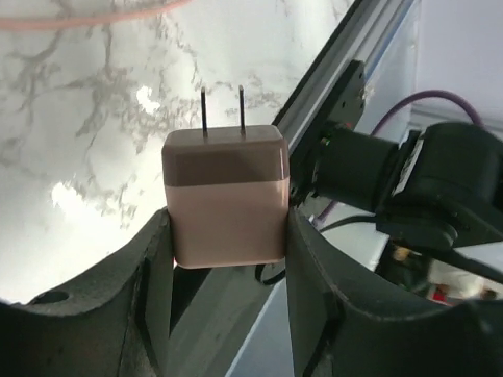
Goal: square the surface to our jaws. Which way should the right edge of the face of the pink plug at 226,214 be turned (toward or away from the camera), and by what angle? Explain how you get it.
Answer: Normal (right, down, forward): x=0.05, y=0.42, z=-0.91
Line between the fingertips: x=1.00, y=-0.01, z=0.03
Result: Turn it 1° toward the camera.
